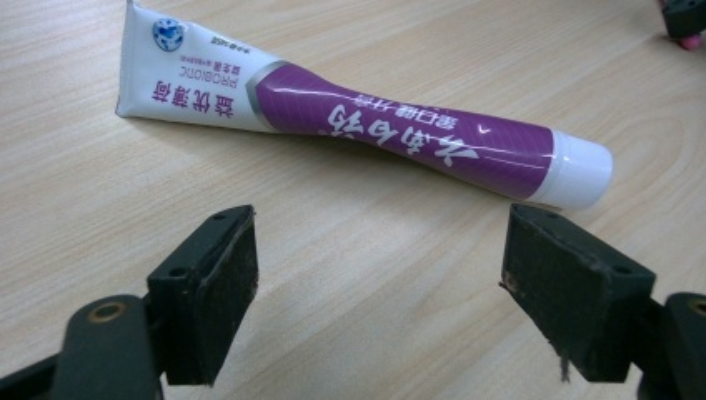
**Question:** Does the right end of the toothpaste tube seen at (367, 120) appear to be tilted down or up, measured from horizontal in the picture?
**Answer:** down

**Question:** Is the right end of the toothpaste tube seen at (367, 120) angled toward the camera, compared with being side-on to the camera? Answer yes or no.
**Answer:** yes

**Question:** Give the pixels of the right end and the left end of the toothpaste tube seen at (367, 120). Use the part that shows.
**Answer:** (607, 184) and (121, 56)

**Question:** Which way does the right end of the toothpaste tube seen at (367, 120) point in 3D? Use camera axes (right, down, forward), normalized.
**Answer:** [0.96, 0.27, -0.08]

